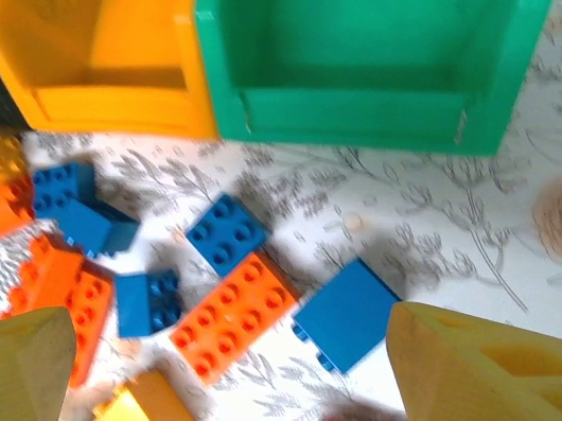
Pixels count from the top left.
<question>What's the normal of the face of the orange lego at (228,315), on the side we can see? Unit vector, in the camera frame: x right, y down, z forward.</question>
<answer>x=-0.21, y=-0.07, z=-0.98</answer>
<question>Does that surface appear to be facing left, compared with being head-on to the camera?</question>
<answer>yep</answer>
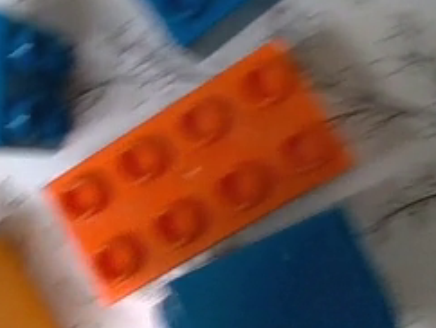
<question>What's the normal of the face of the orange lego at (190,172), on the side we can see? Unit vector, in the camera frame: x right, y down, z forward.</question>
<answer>x=-0.21, y=-0.01, z=-0.98</answer>
